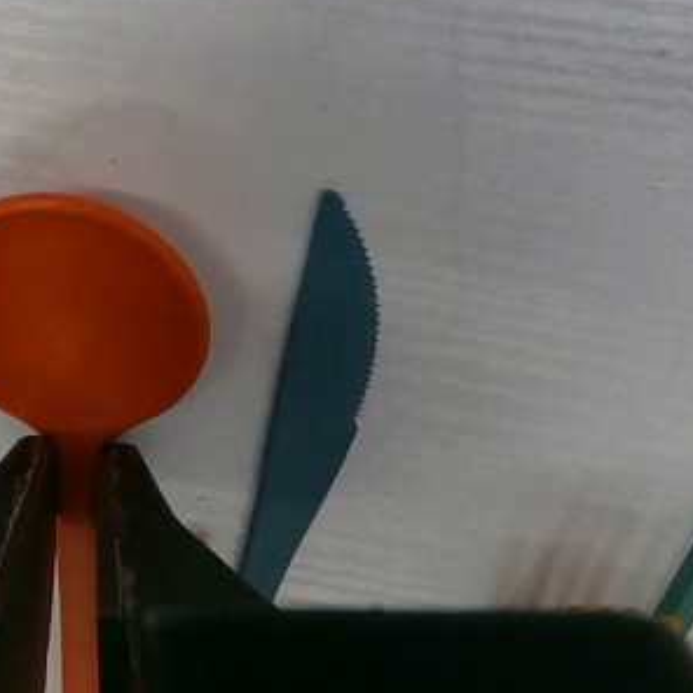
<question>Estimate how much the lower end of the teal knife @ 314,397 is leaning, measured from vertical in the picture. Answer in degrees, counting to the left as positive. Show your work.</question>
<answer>Ends: lower 265,597; upper 363,196
Result: 14</answer>
